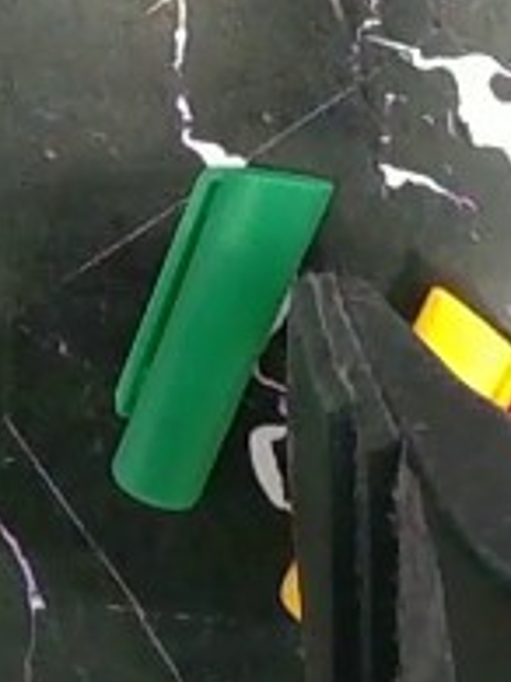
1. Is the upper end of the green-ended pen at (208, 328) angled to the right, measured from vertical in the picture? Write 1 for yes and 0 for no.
1
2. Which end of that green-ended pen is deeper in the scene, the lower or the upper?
lower
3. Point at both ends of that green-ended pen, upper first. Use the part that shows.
(274, 160) and (141, 500)
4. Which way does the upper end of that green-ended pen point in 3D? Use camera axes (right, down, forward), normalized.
(0.36, -0.90, -0.26)
